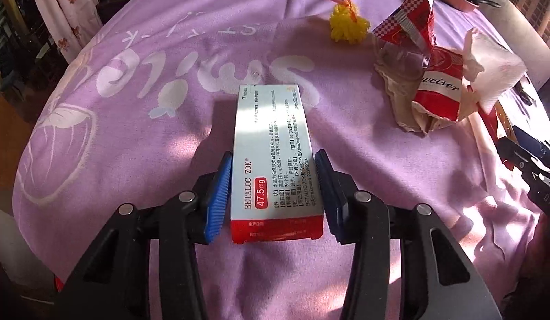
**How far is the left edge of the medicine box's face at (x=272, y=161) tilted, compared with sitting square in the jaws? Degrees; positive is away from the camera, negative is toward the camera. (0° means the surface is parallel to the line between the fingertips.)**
0

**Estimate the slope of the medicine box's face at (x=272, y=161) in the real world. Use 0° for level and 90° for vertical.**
15°

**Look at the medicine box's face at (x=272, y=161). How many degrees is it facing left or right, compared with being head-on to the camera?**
0°

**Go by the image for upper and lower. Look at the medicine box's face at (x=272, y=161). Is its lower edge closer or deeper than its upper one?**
closer

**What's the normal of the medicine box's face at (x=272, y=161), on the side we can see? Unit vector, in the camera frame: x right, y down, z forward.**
x=0.01, y=-0.58, z=-0.82

